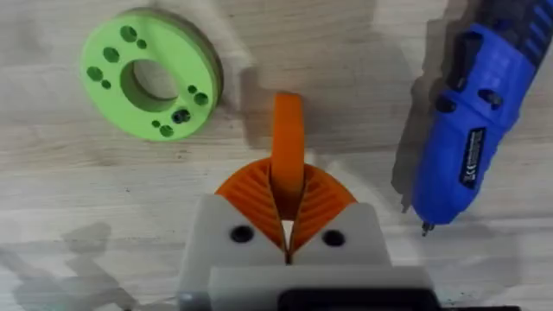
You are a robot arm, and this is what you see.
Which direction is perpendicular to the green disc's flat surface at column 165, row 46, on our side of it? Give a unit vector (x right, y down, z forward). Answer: [-0.01, 0.57, -0.82]
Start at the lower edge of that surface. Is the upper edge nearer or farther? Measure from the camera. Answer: Nearer
